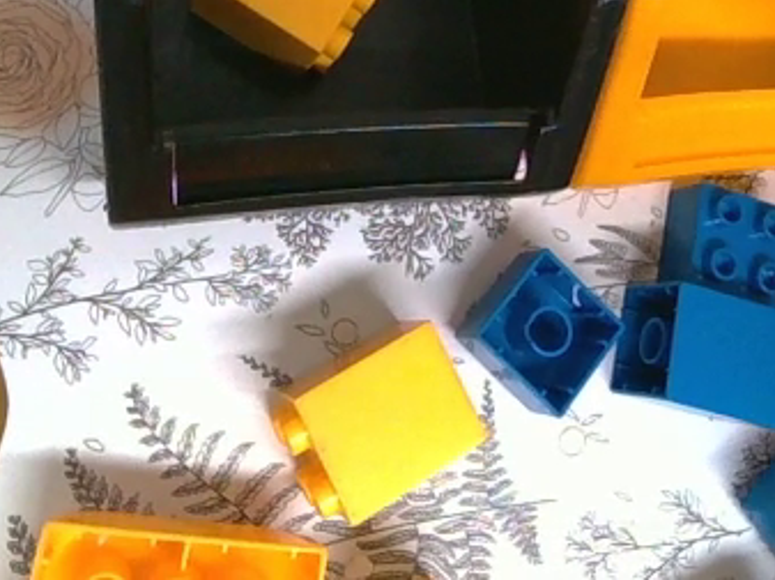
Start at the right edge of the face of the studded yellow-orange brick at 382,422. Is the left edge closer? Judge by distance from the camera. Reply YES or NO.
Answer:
YES
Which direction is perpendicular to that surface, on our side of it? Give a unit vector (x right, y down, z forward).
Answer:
[0.24, -0.03, -0.97]
